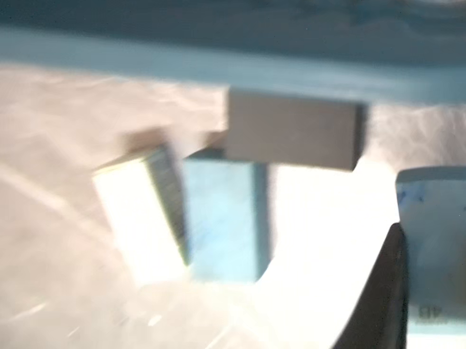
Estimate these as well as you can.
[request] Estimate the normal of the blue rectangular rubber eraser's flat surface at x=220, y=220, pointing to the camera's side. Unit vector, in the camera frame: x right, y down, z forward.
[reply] x=-0.53, y=0.40, z=-0.75
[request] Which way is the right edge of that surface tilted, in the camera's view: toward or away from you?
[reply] toward
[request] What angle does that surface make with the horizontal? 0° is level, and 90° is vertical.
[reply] 1°
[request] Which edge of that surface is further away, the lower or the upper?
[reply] lower
